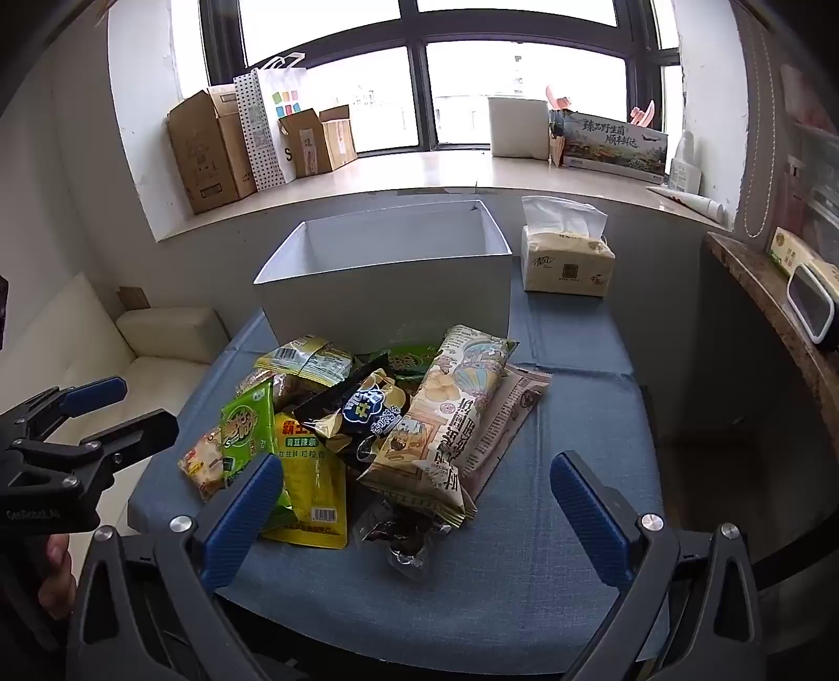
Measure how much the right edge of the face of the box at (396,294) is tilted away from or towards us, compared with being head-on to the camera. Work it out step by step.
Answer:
Normal (right, down, forward): (0.01, 0.64, -0.77)
Result: Towards us by 3°.
